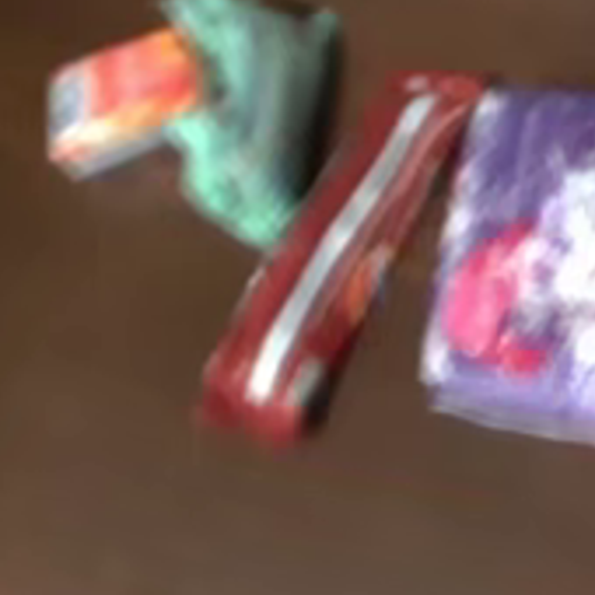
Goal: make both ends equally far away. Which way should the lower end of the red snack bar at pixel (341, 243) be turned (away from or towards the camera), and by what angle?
turn it 14 degrees away from the camera
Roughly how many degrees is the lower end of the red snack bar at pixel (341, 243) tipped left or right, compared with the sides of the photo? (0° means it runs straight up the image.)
31 degrees left
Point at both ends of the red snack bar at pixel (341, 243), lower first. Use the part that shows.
(229, 430) and (450, 63)
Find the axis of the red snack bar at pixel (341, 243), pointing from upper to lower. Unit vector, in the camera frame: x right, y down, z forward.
[-0.50, 0.85, -0.17]
